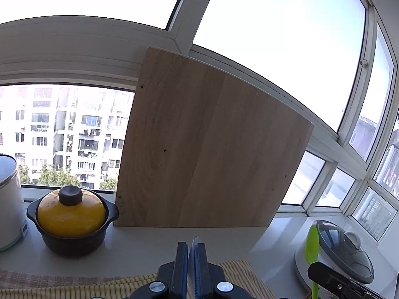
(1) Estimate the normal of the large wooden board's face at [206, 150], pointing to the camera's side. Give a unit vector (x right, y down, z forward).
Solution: x=0.39, y=0.30, z=-0.87
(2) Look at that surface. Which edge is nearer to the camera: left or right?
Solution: The left edge
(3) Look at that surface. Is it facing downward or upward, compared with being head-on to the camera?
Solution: Downward
